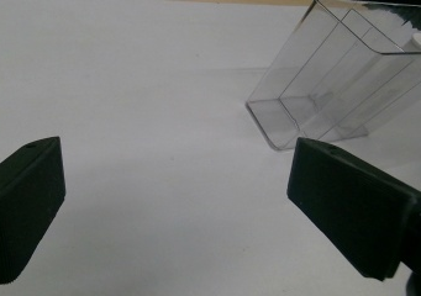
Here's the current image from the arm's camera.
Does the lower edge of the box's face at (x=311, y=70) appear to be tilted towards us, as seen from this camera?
No.
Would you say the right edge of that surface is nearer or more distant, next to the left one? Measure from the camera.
Nearer.
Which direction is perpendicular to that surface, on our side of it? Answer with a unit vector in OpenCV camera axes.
[-0.82, 0.30, -0.49]
